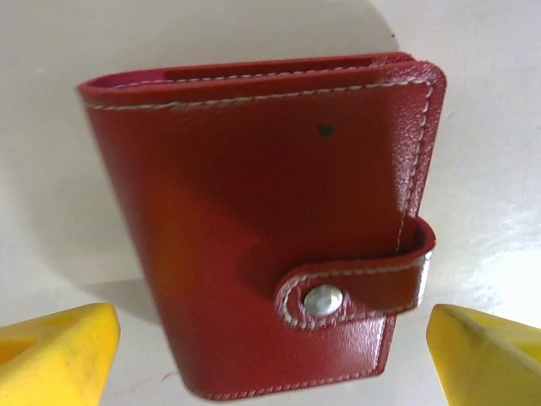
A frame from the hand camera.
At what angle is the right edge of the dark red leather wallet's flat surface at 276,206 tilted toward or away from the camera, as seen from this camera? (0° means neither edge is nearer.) Away by 6 degrees
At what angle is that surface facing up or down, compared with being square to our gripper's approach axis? Down by 4 degrees
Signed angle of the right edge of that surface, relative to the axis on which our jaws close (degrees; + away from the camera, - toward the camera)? 4
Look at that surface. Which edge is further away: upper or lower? Lower
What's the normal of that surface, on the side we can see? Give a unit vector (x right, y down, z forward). [0.07, 0.51, -0.86]
